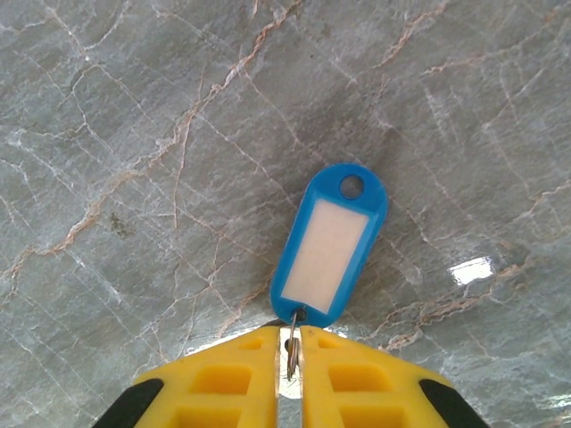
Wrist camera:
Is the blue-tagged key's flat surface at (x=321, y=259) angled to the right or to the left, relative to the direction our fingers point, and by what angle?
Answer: 9 degrees to the left
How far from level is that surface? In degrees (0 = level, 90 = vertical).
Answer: 1 degree
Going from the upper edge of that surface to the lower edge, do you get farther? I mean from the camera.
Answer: yep
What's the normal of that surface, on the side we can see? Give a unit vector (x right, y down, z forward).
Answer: [-0.17, 0.22, -0.96]
